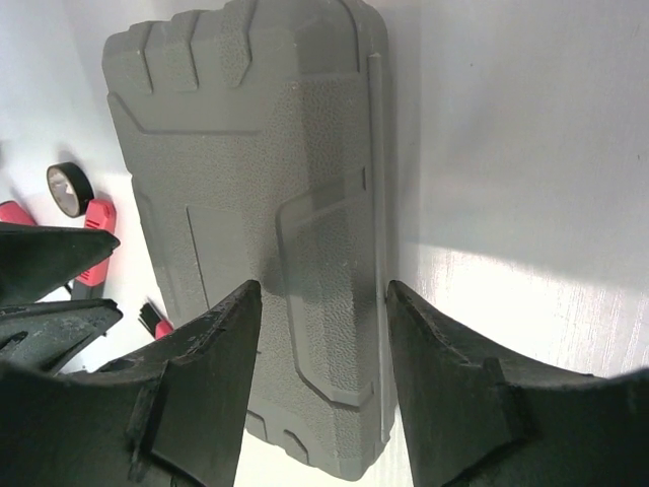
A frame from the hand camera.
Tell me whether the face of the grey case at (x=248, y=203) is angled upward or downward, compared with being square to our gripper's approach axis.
up
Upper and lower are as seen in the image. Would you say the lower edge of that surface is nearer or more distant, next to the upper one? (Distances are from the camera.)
more distant
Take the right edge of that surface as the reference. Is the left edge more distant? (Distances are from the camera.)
yep
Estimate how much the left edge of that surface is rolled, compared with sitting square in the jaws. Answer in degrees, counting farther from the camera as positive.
34
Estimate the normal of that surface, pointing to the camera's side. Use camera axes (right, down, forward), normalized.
x=-0.55, y=0.38, z=-0.74
